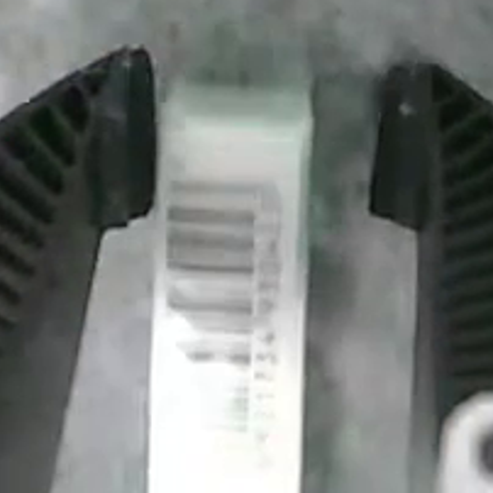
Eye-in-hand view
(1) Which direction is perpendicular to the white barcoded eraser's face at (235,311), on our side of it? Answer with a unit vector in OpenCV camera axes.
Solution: [-0.09, 0.35, -0.93]
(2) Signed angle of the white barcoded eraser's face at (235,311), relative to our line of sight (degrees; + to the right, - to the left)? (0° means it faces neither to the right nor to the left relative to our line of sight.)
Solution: -6
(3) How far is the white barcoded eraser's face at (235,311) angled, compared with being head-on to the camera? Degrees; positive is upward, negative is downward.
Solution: -24
